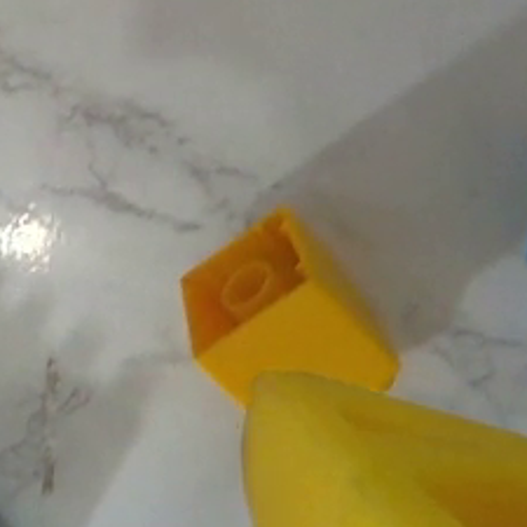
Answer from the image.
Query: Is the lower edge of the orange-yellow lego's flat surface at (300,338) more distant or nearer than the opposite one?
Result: more distant
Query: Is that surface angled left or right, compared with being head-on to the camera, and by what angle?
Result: right by 12°
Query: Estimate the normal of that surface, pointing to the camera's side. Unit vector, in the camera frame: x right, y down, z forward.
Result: (0.15, 0.52, -0.84)
